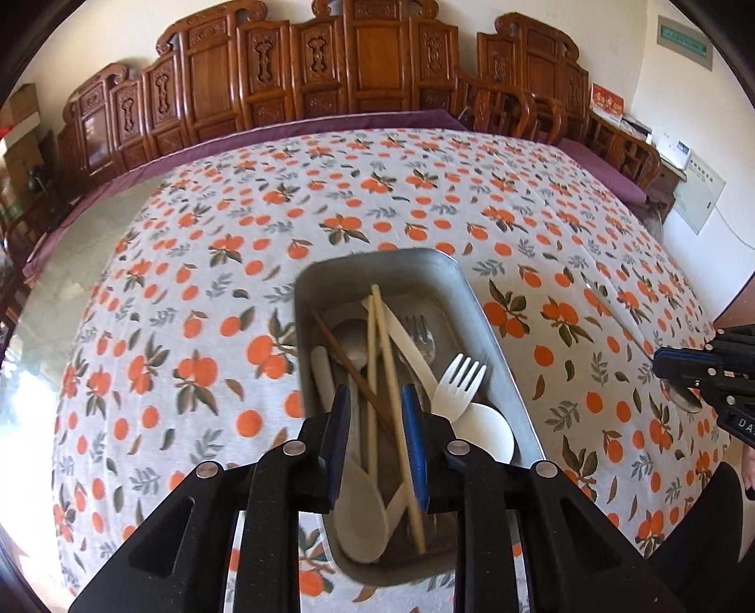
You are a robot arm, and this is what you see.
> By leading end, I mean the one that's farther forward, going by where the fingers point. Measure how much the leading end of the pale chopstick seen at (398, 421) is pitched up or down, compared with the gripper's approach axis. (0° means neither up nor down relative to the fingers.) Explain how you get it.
Ends: upper (375, 284); lower (419, 555)
Axis, lower to upper (right, down, forward): [-0.14, -0.85, 0.51]
Fingers: [-0.01, -0.22, 0.98]
Result: 46° up.
